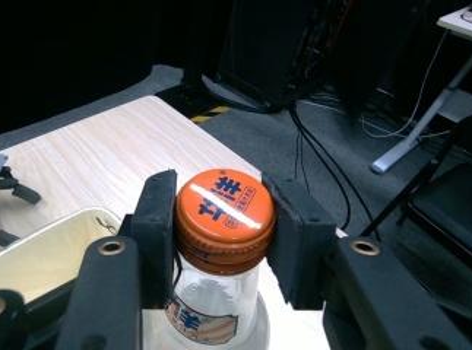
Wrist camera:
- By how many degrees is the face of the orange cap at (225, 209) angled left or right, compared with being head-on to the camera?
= right by 10 deg
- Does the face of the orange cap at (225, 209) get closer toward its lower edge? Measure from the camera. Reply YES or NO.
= YES
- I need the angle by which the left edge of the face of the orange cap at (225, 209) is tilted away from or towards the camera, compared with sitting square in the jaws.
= towards by 2 deg
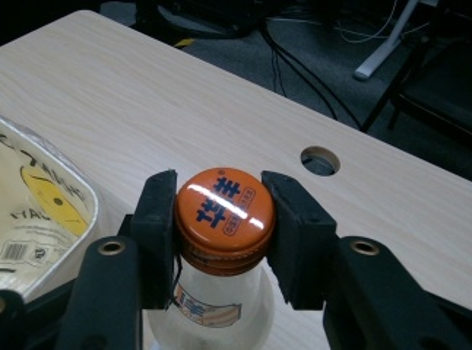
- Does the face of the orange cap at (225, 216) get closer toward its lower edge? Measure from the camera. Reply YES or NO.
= YES
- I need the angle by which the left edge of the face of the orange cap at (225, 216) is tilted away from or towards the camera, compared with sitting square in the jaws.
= 0 deg
